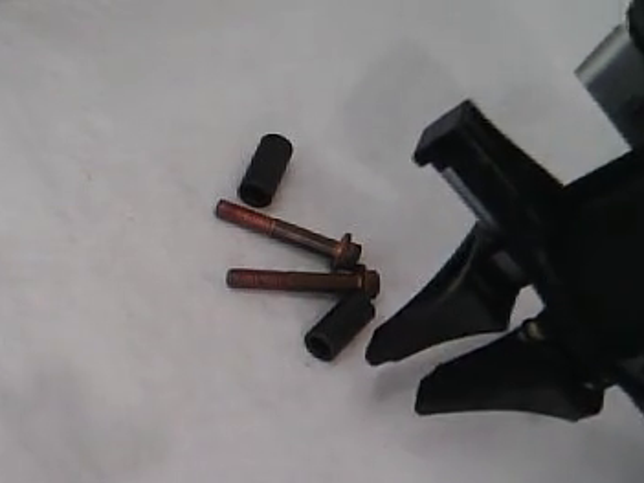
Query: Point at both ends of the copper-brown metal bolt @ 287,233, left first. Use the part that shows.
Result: 216,207 and 360,258
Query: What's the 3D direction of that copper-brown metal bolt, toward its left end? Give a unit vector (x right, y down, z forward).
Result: [-0.92, -0.35, -0.17]
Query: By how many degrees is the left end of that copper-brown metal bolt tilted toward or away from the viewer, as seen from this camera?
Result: 8° toward
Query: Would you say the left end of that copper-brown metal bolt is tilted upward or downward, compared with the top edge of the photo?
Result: up
